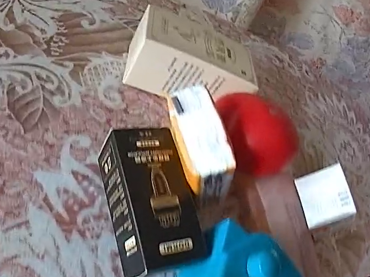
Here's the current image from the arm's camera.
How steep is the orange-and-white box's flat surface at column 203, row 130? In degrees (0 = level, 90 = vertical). 31°.
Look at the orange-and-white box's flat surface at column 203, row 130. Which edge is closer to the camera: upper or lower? Lower.
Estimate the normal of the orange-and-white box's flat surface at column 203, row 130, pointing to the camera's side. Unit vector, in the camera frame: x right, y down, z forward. x=-0.01, y=-0.38, z=-0.92
